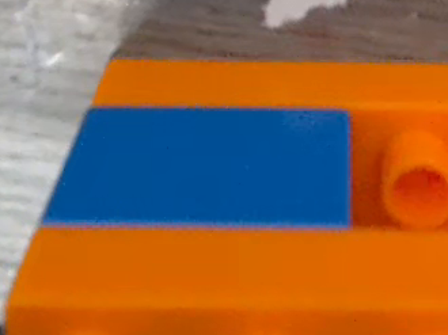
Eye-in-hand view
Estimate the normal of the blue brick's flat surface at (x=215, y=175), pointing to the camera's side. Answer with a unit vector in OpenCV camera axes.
x=-0.03, y=-0.75, z=-0.66
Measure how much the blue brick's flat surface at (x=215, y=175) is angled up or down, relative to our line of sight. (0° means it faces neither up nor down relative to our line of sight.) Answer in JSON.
{"direction": "up", "degrees": 48}
